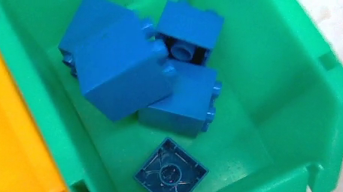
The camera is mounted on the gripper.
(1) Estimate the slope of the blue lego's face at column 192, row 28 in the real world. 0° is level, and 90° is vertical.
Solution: 4°
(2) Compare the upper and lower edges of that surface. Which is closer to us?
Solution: The lower edge
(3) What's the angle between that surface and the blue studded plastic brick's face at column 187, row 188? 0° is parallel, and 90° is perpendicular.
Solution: 8°
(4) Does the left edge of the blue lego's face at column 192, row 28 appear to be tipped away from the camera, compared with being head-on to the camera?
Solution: No
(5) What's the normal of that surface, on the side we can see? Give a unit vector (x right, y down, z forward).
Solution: (0.09, -0.26, -0.96)
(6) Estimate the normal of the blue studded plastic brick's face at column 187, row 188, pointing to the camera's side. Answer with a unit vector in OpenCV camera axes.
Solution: (0.06, -0.39, -0.92)
